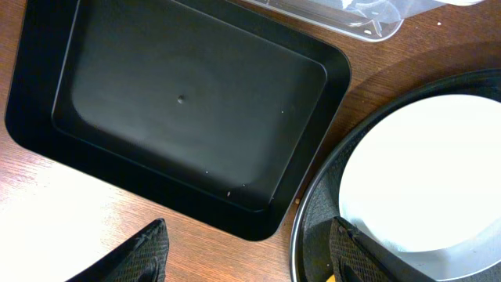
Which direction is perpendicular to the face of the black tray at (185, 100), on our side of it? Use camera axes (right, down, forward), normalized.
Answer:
[-0.06, 0.20, -0.98]
